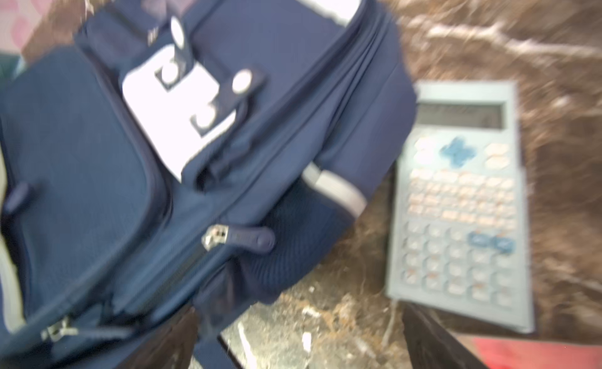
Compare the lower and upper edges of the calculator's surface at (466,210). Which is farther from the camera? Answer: upper
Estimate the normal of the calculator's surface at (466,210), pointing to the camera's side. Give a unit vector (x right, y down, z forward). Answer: [-0.21, -0.29, -0.93]
